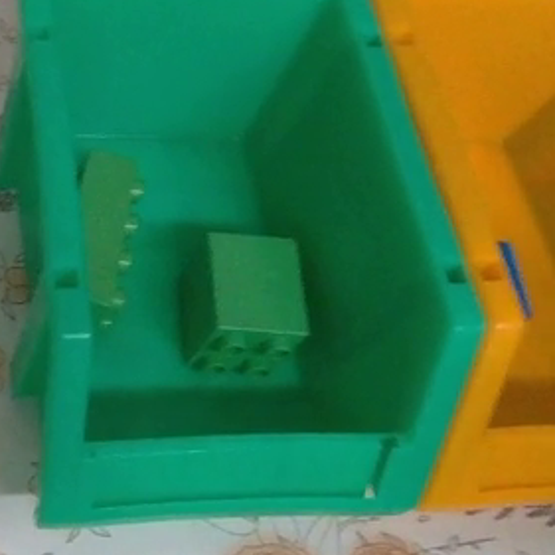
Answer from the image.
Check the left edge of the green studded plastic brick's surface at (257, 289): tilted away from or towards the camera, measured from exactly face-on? Towards
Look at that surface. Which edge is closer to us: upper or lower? Lower
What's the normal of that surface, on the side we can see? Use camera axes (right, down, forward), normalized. x=0.38, y=-0.51, z=-0.77
